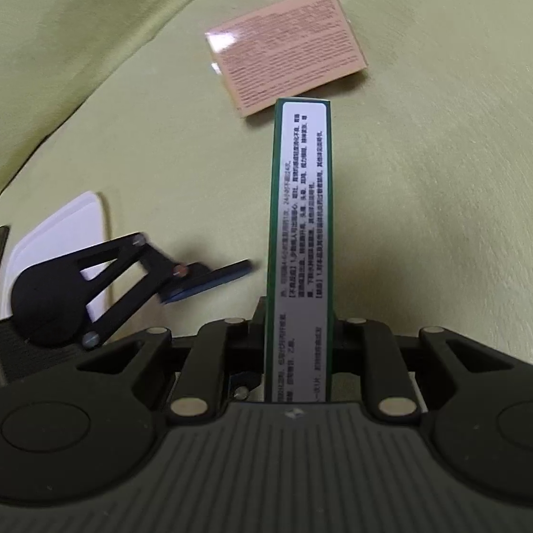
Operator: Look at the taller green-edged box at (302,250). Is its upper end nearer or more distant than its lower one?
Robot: More distant
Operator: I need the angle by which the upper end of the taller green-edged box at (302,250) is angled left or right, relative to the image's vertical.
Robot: 1 deg right
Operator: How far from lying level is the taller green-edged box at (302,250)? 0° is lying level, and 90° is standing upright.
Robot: 6 deg
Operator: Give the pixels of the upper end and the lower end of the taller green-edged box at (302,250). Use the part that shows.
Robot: (305,97) and (299,402)
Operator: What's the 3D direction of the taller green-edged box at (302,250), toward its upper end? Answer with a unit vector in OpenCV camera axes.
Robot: [0.04, -0.99, 0.12]
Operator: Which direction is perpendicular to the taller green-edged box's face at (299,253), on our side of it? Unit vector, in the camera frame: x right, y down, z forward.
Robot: [-0.02, -0.12, -0.99]
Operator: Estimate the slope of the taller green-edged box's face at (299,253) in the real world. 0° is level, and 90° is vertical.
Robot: 29 deg
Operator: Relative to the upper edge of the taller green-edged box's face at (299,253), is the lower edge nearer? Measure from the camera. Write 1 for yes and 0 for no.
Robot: 1
